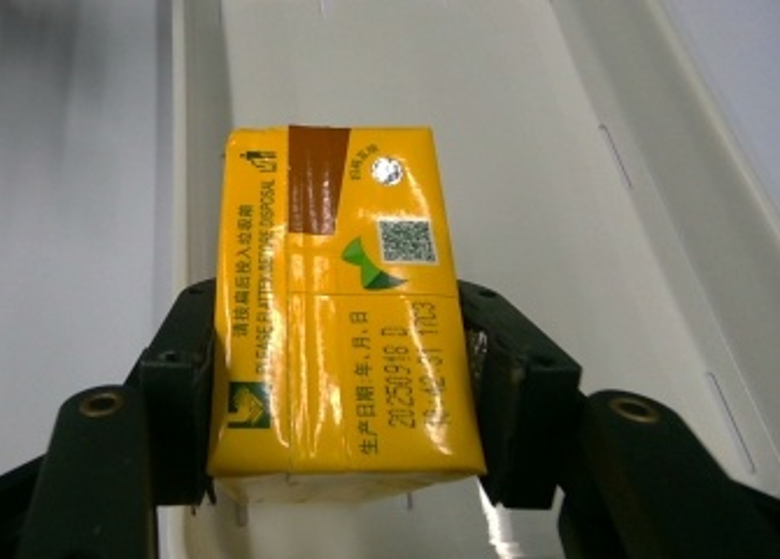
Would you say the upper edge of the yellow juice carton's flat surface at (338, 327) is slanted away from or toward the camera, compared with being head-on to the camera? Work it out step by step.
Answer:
Normal (right, down, forward): (0.18, -0.42, -0.89)
Result: away
